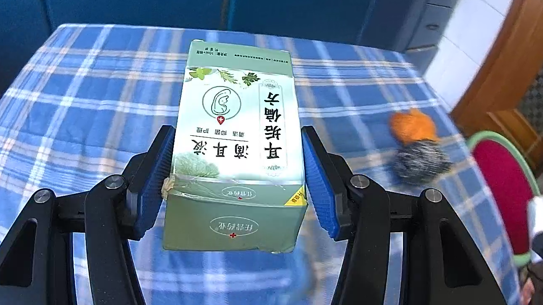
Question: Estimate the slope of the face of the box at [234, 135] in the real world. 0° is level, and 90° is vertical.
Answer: 11 deg

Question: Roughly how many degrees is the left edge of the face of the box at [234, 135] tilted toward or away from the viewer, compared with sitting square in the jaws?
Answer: 8 deg toward

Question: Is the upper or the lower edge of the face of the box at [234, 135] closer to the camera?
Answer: lower

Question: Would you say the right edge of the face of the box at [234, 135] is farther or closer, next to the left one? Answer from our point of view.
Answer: farther

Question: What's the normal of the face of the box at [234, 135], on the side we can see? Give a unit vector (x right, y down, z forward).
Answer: x=0.25, y=-0.37, z=-0.89

